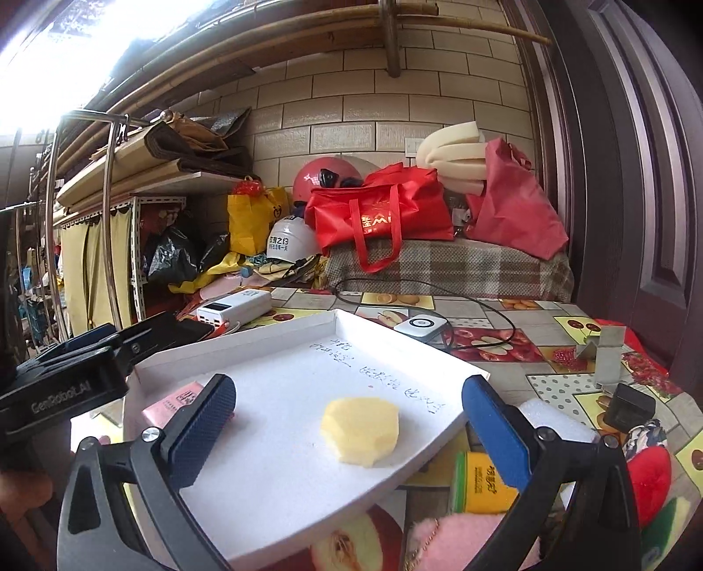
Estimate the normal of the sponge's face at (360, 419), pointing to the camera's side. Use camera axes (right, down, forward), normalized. [0.10, -0.97, -0.24]
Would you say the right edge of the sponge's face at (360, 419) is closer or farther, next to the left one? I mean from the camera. farther
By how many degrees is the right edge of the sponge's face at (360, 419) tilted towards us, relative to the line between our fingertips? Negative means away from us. -5
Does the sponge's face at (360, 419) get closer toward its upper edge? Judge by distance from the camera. nope
